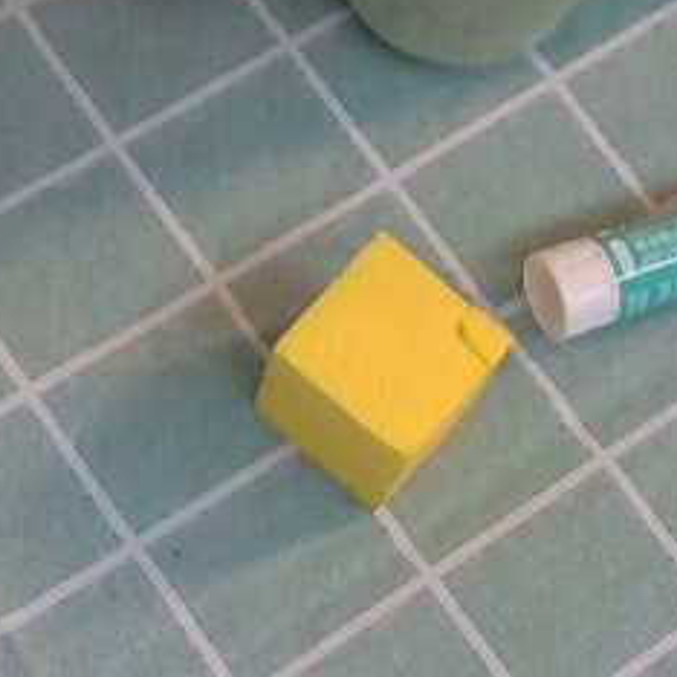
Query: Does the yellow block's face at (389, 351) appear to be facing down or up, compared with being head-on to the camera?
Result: up
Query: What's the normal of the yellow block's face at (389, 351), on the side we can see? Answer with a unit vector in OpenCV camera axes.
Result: [0.12, -0.37, -0.92]
